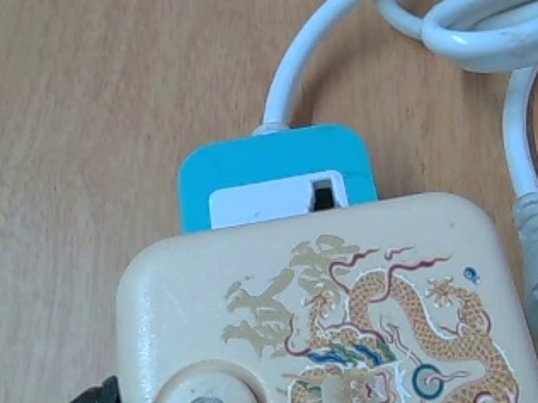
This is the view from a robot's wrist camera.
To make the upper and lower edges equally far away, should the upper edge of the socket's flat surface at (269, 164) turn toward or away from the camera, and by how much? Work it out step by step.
Normal (right, down, forward): (-0.18, -0.47, -0.86)
Result: turn it toward the camera by 32°

